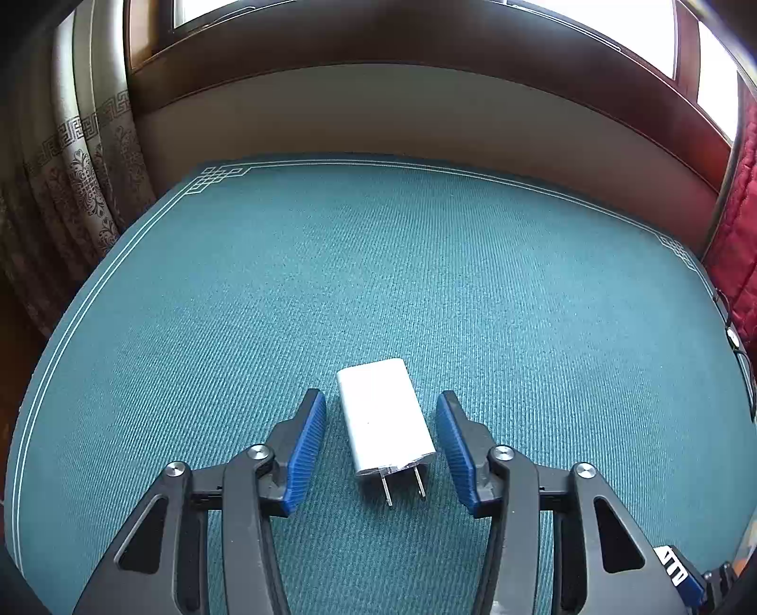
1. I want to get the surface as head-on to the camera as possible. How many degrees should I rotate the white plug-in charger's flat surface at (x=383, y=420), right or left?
0°.
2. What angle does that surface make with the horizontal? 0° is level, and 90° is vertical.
4°.
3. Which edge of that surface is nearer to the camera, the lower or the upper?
Lower.
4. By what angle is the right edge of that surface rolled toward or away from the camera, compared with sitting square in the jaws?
2° toward.
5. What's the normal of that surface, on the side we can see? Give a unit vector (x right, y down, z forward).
x=-0.01, y=-0.68, z=-0.73
